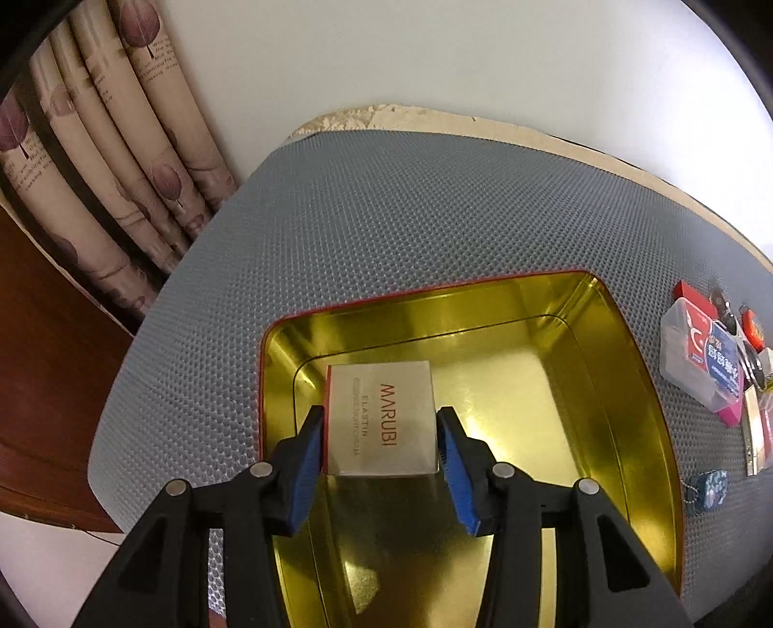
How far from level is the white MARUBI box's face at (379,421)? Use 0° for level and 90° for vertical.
2°.
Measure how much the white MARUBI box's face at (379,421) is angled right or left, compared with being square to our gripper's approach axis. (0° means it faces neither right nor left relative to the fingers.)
6° left.
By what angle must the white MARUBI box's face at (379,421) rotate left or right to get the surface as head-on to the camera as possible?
Turn it 4° right.
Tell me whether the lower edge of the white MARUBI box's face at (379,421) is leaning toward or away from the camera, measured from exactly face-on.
Toward the camera.
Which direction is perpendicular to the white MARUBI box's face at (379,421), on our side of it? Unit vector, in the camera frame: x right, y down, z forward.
(-0.04, -0.53, -0.85)
